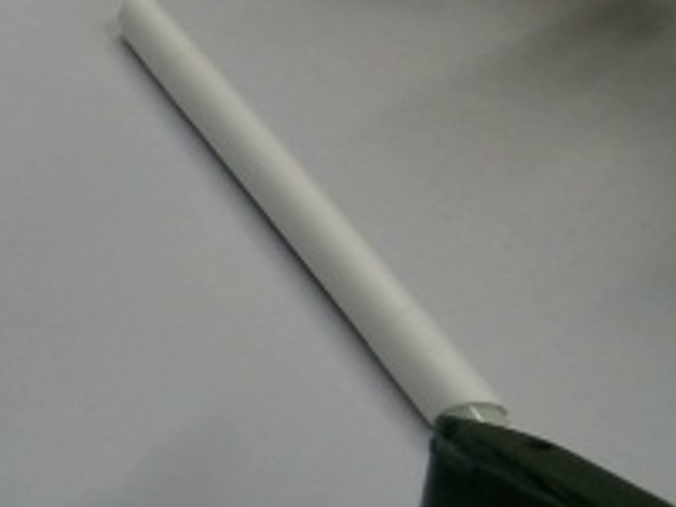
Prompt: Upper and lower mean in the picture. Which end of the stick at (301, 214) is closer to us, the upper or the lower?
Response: the lower end

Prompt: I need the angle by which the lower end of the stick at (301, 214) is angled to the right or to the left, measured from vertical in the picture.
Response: 40 deg to the right

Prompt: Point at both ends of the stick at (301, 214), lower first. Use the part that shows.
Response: (483, 435) and (123, 1)

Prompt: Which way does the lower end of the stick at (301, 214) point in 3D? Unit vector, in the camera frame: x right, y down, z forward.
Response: x=0.57, y=0.72, z=-0.39

